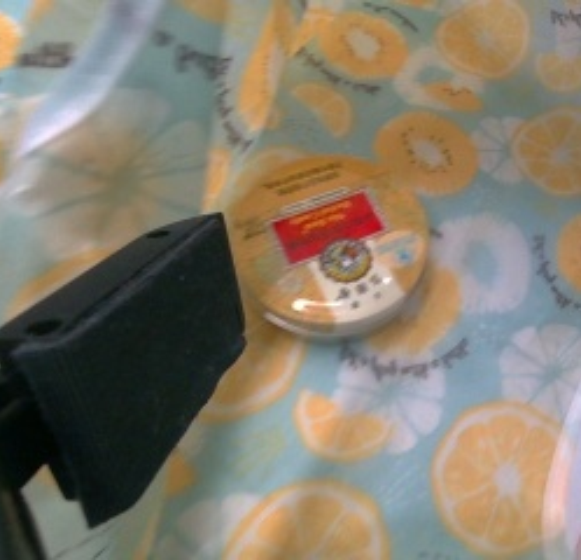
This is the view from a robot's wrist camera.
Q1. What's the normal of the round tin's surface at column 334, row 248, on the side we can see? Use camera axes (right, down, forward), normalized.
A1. [-0.09, -0.41, -0.91]

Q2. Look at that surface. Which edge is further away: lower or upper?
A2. Upper

